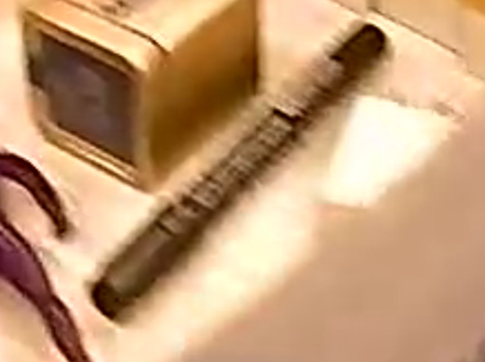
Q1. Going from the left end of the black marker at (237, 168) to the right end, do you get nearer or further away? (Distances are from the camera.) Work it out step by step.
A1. Ends: right (380, 29); left (95, 308)
Axis, left to right (right, down, forward): [0.57, -0.56, 0.60]
Result: further away

